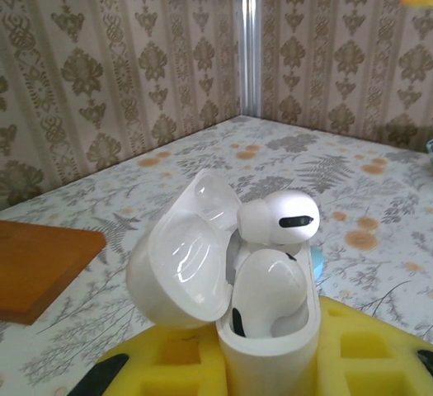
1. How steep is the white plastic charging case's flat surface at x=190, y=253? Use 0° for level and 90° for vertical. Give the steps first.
Normal (right, down, forward): (0.70, -0.60, -0.38)
Up: (-0.07, -0.86, -0.51)
Result: 48°
